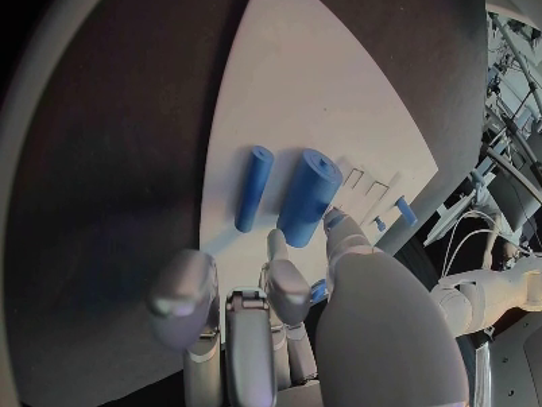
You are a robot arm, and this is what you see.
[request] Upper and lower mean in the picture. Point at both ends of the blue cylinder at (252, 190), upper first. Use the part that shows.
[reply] (265, 148) and (241, 231)
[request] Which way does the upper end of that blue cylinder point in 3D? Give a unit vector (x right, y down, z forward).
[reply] x=0.34, y=-0.76, z=-0.56
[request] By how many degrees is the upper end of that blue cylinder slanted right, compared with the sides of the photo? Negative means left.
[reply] 16
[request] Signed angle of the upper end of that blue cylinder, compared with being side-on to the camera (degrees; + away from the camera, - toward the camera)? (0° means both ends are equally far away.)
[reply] -35
